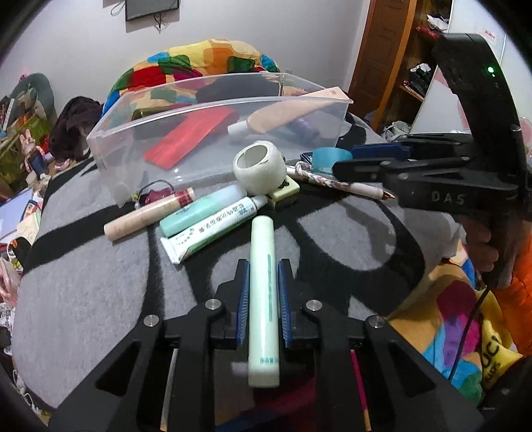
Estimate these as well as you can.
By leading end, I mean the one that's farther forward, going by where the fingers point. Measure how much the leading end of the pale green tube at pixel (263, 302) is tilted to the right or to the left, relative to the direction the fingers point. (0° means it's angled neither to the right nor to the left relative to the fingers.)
left by 1 degree
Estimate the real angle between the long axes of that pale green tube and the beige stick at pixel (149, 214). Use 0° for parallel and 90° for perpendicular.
56 degrees
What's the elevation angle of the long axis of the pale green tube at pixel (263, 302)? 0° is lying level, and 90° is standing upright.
3 degrees
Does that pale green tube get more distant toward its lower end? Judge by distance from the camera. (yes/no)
no
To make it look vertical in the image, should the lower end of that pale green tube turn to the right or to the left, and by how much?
0 degrees
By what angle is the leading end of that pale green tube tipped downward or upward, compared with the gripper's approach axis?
up by 31 degrees
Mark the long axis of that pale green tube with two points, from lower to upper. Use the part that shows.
(264, 388) and (263, 215)
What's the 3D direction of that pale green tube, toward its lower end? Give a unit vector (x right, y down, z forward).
x=0.01, y=0.73, z=-0.69
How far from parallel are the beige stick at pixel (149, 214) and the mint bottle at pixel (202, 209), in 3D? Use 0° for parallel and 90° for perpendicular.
4 degrees
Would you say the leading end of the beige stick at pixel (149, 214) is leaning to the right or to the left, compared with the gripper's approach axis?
right
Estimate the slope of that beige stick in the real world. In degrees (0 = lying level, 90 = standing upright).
2 degrees
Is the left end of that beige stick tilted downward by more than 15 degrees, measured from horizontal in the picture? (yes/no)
yes
